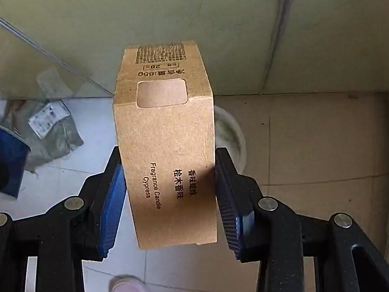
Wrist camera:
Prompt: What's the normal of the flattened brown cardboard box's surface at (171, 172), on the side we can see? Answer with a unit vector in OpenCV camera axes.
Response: [0.14, 0.44, -0.89]

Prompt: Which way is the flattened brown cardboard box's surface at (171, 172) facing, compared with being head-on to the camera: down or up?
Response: down

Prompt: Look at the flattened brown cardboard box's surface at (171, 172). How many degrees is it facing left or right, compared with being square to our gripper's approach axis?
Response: right by 2 deg

